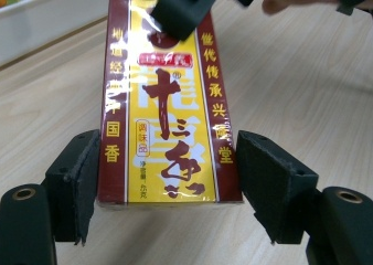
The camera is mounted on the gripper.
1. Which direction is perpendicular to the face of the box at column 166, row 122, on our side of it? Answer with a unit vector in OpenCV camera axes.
[0.25, -0.40, -0.88]
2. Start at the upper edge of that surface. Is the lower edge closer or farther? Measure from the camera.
Closer.
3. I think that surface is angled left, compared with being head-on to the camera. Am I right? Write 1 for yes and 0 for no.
0
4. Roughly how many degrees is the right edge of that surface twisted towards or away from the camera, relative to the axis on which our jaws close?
6 degrees away from the camera.
